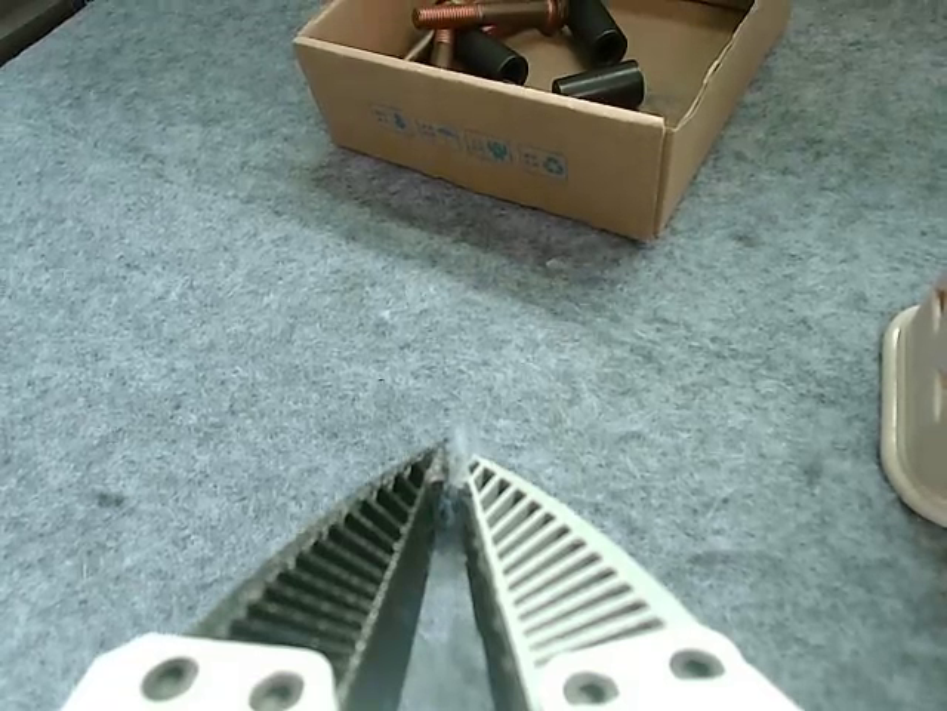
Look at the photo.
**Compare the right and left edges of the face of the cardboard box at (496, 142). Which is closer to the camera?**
the right edge

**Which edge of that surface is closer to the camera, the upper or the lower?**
the upper edge

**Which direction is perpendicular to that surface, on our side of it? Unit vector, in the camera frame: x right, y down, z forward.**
(-0.51, 0.77, -0.39)

